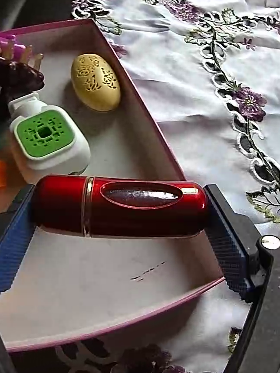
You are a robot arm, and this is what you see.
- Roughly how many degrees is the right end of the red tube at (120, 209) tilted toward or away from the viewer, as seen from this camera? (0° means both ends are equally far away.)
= away from the viewer by 3 deg
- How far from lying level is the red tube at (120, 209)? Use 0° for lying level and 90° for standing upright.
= 3 deg
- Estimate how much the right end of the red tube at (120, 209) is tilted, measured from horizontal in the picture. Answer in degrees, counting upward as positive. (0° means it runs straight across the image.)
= -3
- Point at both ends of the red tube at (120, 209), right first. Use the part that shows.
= (207, 211) and (32, 200)
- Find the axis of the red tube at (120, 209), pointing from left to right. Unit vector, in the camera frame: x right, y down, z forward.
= [0.99, 0.05, 0.11]
